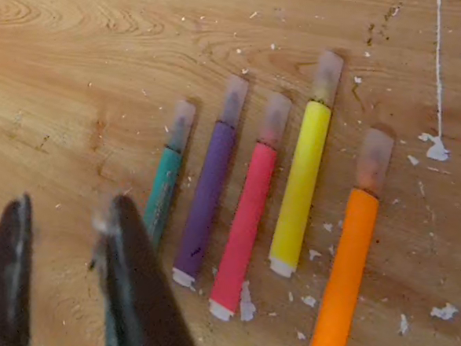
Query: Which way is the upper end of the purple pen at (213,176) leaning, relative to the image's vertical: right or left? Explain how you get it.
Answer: Ends: upper (240,77); lower (183,285)
Result: right
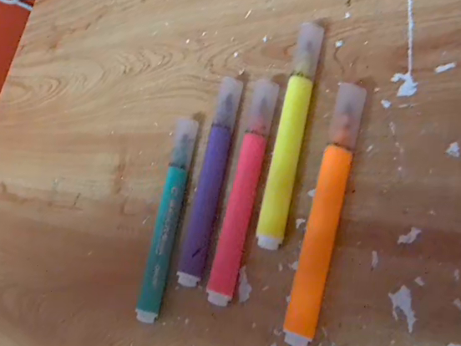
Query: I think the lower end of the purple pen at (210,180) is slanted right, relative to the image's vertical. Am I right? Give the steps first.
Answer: Ends: lower (186,286); upper (233,78)
Result: no
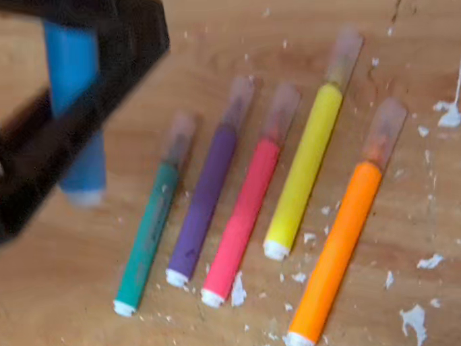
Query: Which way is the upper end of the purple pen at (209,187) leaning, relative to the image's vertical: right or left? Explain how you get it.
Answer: Ends: upper (246,76); lower (176,286)
Result: right
